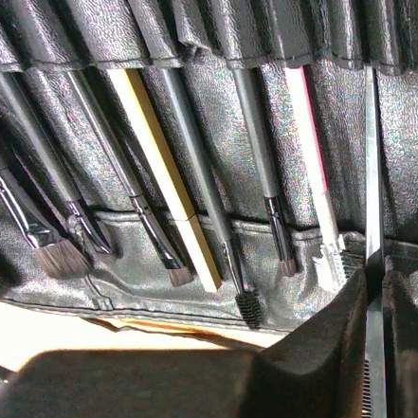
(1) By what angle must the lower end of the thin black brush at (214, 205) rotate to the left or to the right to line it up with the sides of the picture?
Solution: Turn it 19 degrees to the left.
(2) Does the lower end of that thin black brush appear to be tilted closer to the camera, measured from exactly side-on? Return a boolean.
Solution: False
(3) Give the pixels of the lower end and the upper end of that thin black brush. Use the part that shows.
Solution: (256, 329) and (168, 68)
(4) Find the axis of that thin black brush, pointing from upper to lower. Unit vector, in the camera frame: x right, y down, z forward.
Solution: [0.26, 0.83, 0.49]
